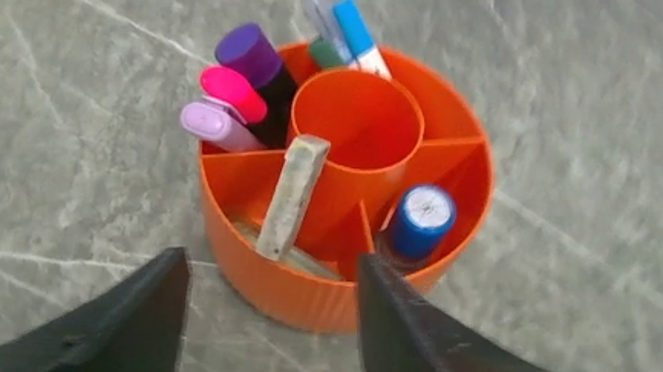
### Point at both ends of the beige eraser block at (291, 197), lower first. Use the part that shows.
(270, 259) and (312, 136)

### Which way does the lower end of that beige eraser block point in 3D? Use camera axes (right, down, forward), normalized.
(-0.33, 0.91, 0.26)

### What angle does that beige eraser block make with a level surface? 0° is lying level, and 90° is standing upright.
49°

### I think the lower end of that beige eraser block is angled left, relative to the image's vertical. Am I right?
yes

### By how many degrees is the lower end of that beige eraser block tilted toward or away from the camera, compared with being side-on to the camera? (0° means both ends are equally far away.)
18° away

